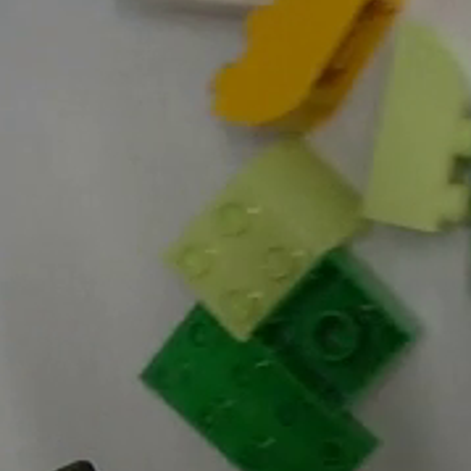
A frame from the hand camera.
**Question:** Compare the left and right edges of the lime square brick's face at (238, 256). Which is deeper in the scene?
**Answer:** Left

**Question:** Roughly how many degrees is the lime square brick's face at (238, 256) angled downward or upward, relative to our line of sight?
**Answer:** 1 deg up

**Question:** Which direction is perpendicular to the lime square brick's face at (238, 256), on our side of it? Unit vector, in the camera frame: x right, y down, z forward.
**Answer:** x=-0.36, y=-0.04, z=-0.93

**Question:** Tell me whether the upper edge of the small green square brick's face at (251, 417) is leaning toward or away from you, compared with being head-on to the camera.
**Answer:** Toward

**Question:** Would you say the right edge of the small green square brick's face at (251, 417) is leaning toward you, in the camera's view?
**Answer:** Yes

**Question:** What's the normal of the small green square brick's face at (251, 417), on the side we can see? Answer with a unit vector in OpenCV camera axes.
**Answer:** x=-0.42, y=0.09, z=-0.90

